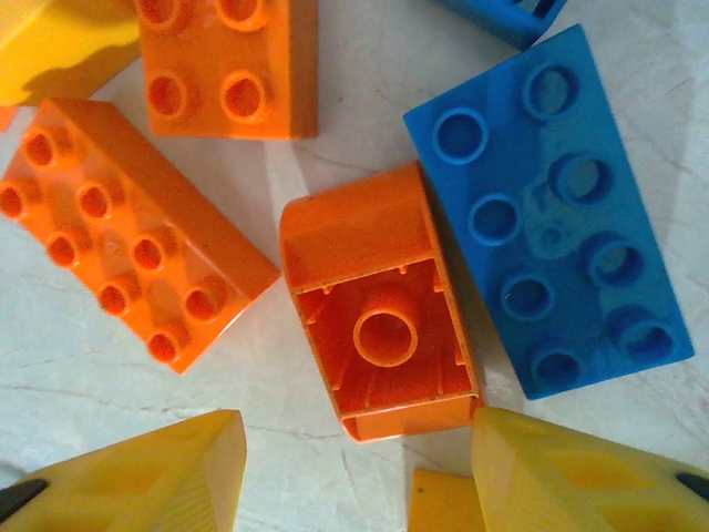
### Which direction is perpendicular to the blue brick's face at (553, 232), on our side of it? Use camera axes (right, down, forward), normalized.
[-0.22, 0.30, -0.93]

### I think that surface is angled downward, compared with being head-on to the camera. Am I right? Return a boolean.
true

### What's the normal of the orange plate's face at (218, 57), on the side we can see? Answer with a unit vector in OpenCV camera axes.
[-0.22, 0.32, -0.92]

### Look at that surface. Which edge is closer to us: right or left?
the right edge

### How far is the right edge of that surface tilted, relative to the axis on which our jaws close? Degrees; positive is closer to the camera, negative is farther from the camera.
13

